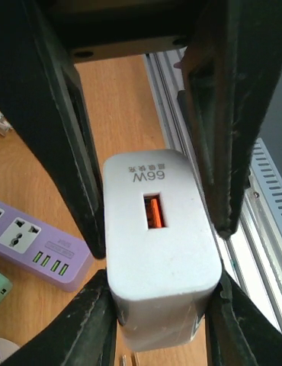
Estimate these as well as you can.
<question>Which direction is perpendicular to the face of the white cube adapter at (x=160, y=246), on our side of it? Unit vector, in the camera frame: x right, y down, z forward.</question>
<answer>(-0.04, -0.63, -0.78)</answer>
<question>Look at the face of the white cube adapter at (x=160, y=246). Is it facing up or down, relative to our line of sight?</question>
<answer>Up.</answer>
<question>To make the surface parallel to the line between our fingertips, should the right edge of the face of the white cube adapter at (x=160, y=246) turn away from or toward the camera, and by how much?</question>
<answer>Turn it 1° toward the camera.</answer>
